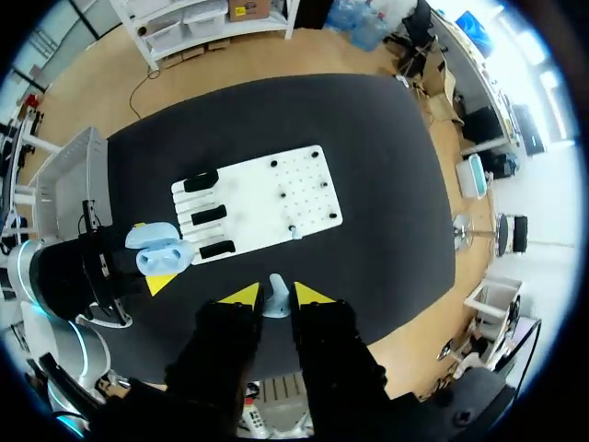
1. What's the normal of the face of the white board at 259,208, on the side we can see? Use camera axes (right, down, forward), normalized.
(0.17, 0.01, -0.98)
